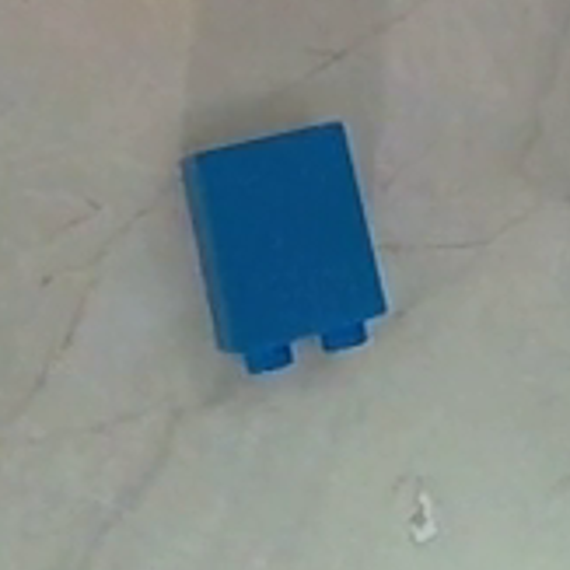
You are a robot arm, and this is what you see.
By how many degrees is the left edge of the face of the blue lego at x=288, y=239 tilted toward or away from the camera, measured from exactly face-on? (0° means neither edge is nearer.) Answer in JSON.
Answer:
{"direction": "toward", "degrees": 15}
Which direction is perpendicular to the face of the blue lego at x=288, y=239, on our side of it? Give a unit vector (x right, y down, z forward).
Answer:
x=0.26, y=0.01, z=-0.96
